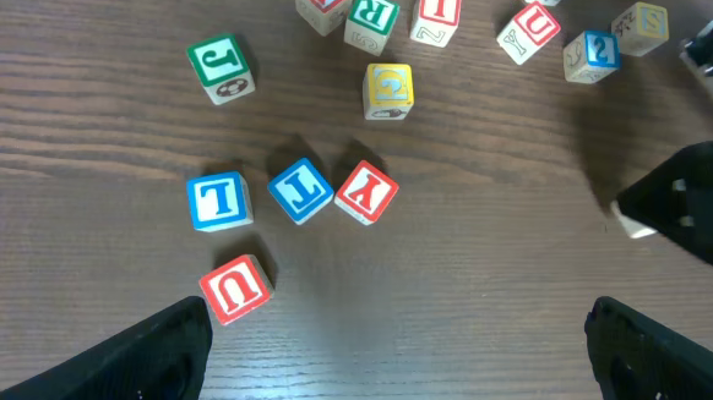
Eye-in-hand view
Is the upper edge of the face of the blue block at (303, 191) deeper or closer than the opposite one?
Deeper
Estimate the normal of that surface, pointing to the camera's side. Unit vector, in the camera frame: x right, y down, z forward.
x=0.09, y=-0.14, z=-0.99
